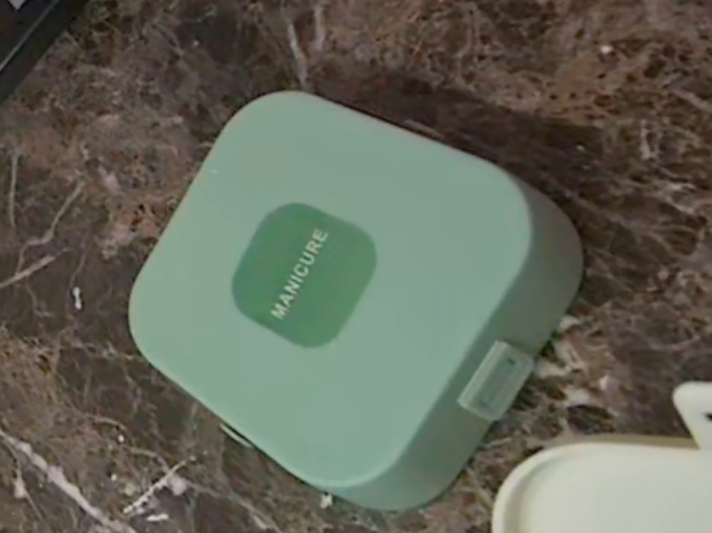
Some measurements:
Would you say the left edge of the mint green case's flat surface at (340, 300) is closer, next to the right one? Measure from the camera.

nope

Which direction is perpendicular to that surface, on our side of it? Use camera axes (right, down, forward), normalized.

(-0.49, -0.29, -0.82)

